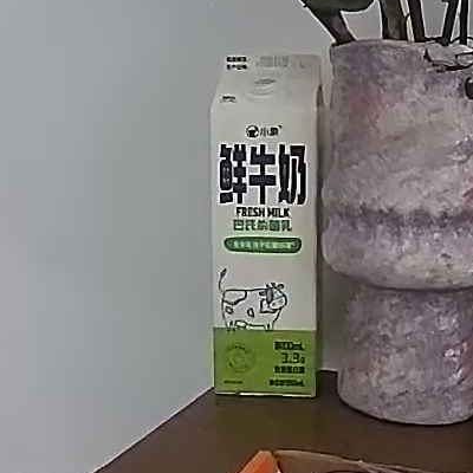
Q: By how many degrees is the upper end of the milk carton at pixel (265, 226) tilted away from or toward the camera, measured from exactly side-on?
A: 7° toward the camera
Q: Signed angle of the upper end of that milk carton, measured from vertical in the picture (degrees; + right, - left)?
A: -3
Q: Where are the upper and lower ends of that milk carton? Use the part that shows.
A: (258, 55) and (273, 396)
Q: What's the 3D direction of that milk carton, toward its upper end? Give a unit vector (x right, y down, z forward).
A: x=-0.05, y=-0.99, z=-0.13
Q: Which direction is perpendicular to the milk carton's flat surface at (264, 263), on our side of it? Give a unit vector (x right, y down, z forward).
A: x=-0.20, y=0.15, z=-0.97
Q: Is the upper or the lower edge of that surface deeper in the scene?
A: the lower edge
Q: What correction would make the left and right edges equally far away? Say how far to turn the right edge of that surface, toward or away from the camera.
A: turn it 10° away from the camera
